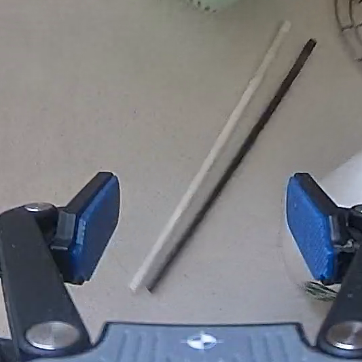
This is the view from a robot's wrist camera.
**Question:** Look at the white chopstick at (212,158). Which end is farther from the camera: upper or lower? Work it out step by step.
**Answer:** Ends: upper (287,21); lower (134,292)
Axis, lower to upper (right, down, forward): (0.47, -0.79, 0.40)
Result: The upper end.

